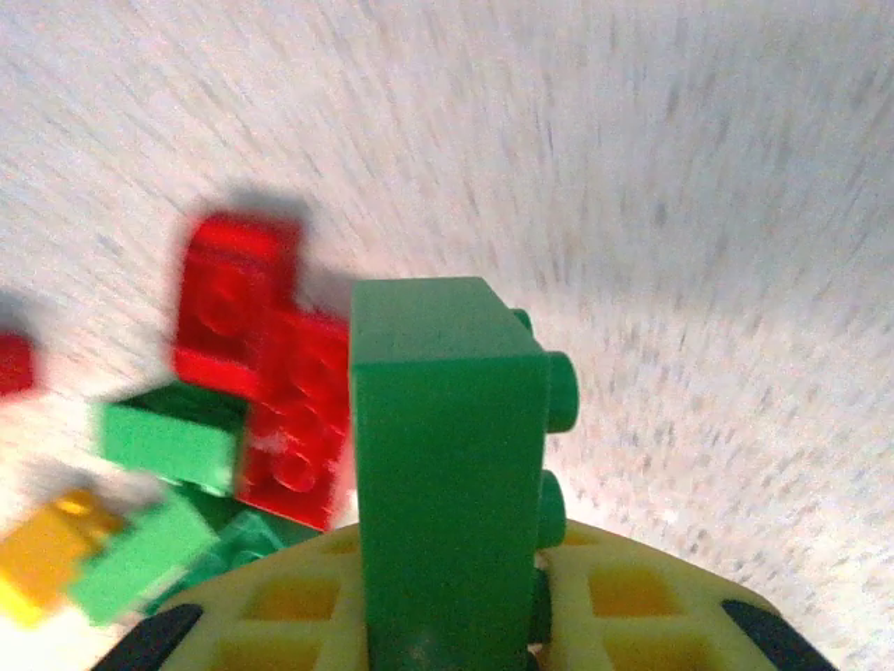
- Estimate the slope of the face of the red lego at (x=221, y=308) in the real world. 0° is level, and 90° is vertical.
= 1°.
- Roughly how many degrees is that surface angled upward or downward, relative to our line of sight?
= Downward by 6°.
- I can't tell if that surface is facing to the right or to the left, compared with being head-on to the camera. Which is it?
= To the left.
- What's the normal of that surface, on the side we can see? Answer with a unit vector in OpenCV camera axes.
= x=-0.18, y=0.13, z=-0.98
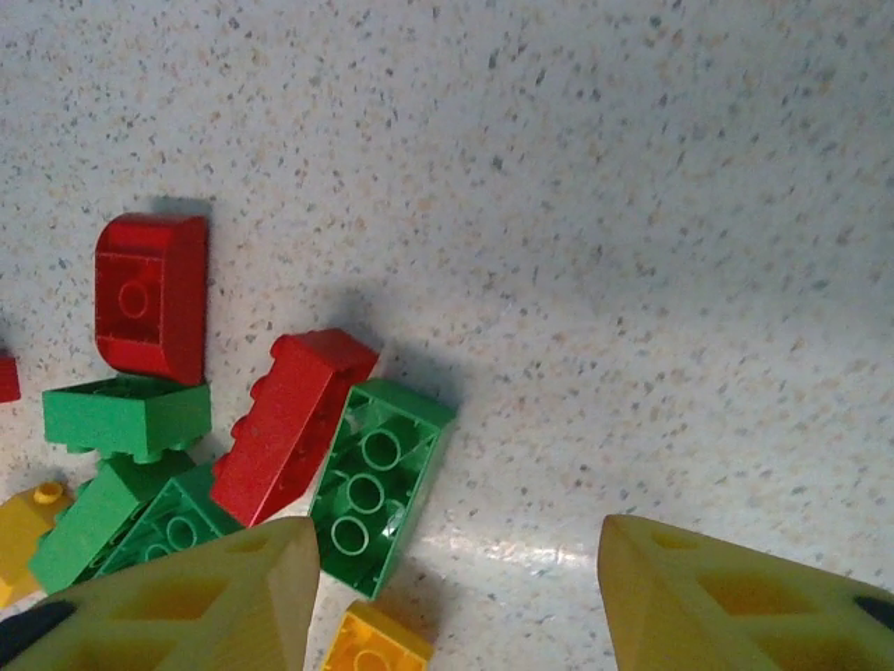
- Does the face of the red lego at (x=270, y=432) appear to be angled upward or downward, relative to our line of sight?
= Downward.
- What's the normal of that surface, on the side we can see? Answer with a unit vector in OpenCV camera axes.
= x=-0.28, y=0.08, z=-0.96
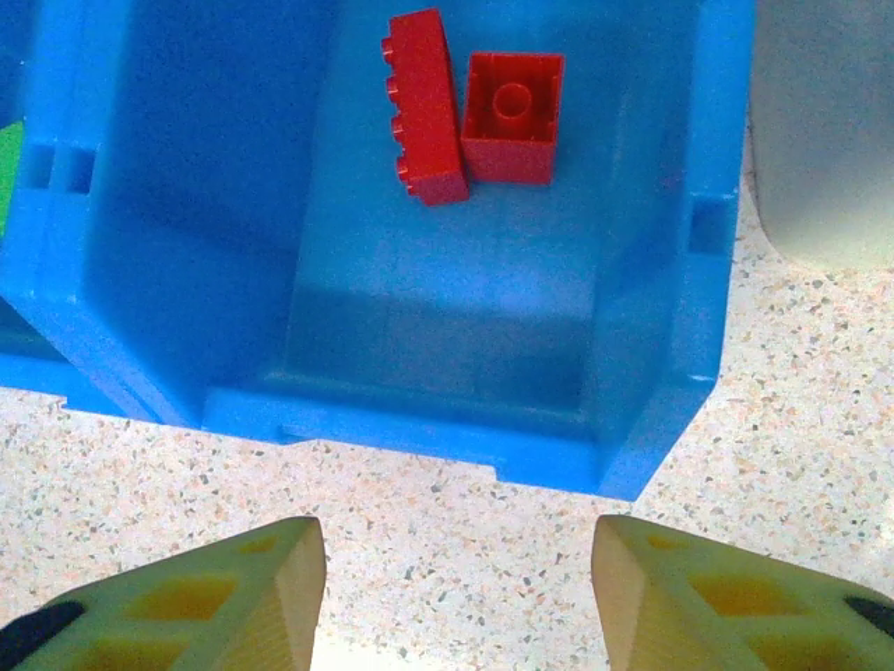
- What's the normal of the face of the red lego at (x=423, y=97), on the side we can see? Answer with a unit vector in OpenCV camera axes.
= x=-0.20, y=-0.03, z=-0.98
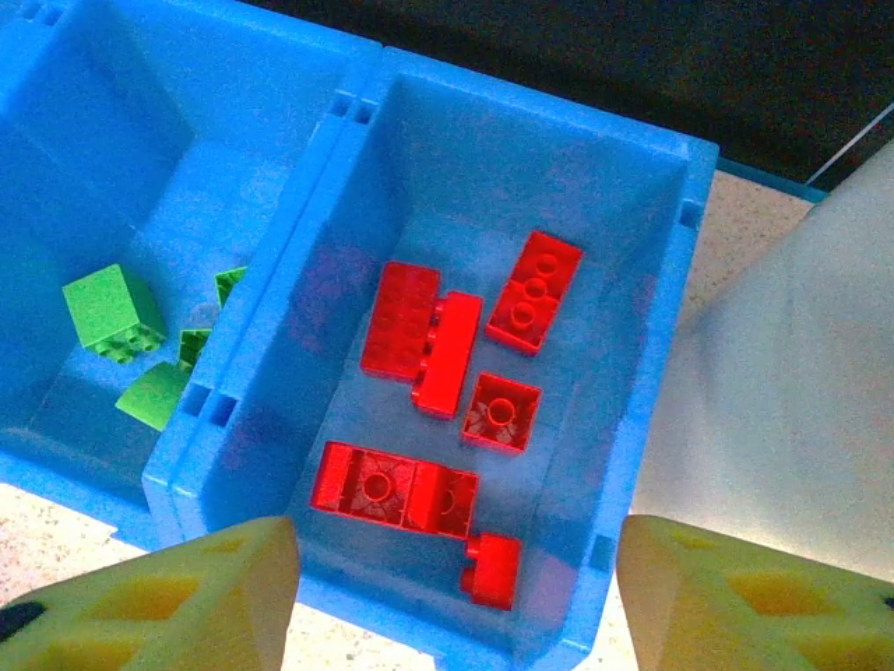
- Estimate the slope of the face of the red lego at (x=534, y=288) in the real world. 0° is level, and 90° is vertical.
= 4°.
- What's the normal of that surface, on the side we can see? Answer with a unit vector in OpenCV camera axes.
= x=-0.05, y=-0.23, z=-0.97
